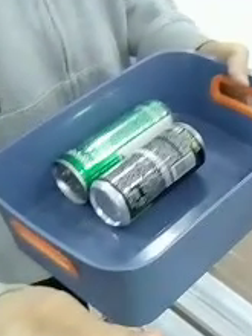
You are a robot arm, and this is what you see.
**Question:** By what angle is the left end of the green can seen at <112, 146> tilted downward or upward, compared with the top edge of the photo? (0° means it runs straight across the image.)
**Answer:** 36° down

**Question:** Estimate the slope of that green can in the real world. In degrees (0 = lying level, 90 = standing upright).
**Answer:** 0°

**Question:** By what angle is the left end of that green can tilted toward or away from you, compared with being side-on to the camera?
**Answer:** 26° toward

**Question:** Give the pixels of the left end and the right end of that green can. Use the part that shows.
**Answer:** <57, 186> and <167, 107>

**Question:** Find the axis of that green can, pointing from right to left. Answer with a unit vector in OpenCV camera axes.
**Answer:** [-0.71, 0.55, -0.44]

